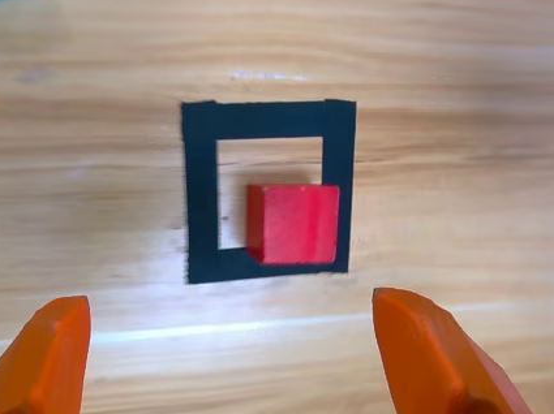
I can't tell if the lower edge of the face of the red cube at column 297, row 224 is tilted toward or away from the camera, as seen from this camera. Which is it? away from the camera
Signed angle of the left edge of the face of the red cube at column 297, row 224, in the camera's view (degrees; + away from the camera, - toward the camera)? -20
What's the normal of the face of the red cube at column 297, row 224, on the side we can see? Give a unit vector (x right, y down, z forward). (0.29, 0.14, -0.94)
